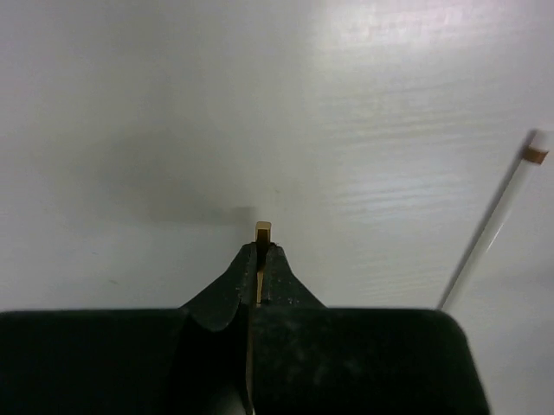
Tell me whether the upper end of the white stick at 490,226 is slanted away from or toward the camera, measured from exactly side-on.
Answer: toward
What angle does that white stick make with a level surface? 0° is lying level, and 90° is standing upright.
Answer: 0°
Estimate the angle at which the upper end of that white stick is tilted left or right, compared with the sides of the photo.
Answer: 30° right
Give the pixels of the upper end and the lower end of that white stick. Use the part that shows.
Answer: 544,132 and 442,310
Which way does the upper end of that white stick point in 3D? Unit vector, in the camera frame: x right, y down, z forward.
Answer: x=0.21, y=-0.87, z=-0.44
